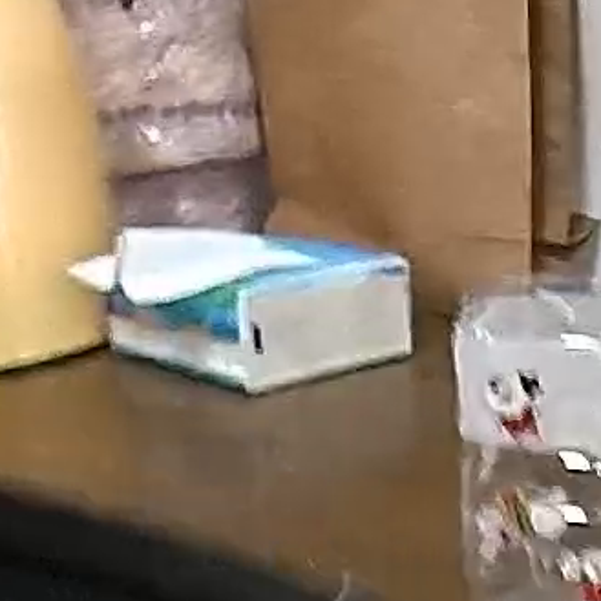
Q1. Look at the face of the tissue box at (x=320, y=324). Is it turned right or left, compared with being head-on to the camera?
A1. right

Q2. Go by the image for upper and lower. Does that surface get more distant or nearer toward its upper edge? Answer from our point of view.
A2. nearer

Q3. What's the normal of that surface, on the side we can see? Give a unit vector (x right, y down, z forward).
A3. x=0.58, y=0.11, z=-0.80

